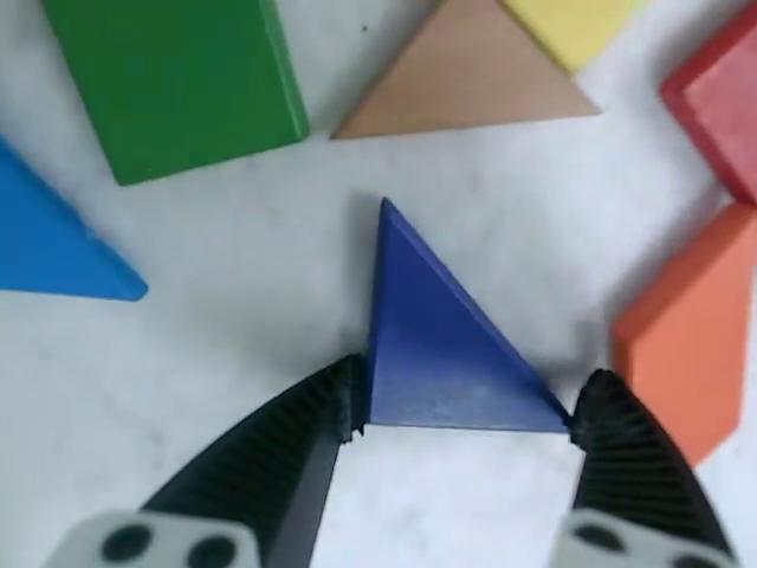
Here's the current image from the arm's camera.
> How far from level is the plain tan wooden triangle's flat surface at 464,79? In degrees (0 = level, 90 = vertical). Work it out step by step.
Normal (right, down, forward): [0.09, 0.38, -0.92]
Up: [0.10, 0.36, -0.93]
Result: 2 degrees
